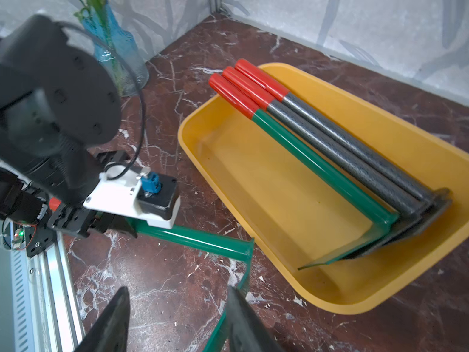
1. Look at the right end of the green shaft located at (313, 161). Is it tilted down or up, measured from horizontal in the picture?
down
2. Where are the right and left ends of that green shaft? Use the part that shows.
(391, 225) and (254, 112)
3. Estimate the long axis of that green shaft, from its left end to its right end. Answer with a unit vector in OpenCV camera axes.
(0.69, 0.69, -0.20)
